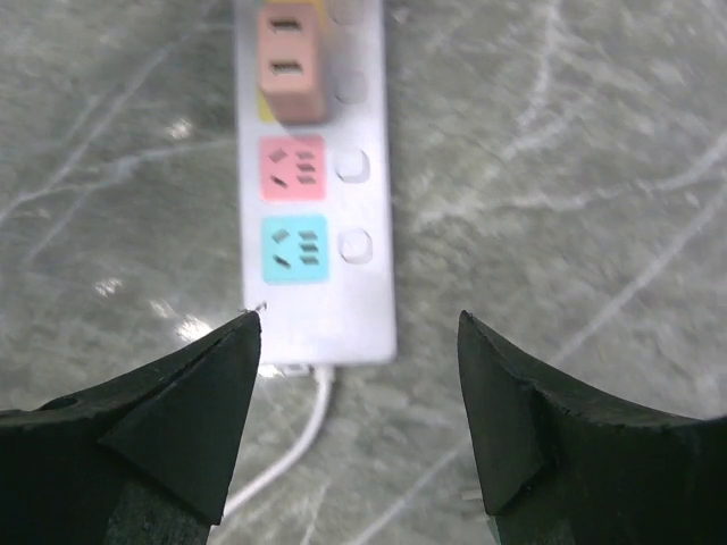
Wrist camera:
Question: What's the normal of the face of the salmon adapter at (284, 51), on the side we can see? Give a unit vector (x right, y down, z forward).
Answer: x=-0.02, y=-0.01, z=-1.00

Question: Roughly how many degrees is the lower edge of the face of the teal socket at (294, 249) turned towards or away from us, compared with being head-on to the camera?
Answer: towards us by 4°

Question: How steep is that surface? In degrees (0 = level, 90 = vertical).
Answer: 1°

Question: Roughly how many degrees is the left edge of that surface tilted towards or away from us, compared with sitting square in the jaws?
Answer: 0°

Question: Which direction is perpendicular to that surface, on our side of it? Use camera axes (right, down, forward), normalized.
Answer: x=-0.03, y=-0.02, z=-1.00

